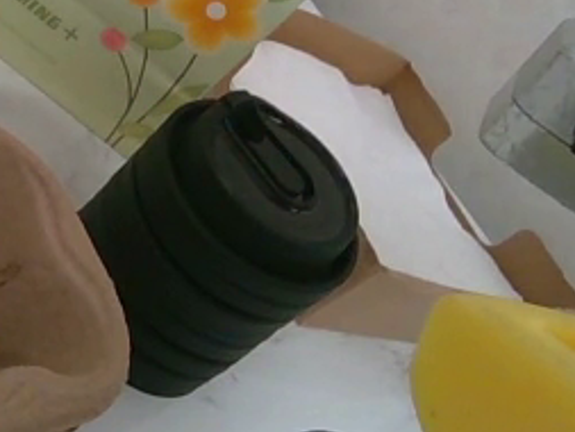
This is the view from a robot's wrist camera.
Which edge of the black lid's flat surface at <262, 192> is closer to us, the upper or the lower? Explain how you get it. Normal (right, down, forward): [0.64, -0.54, -0.55]
Result: the lower edge
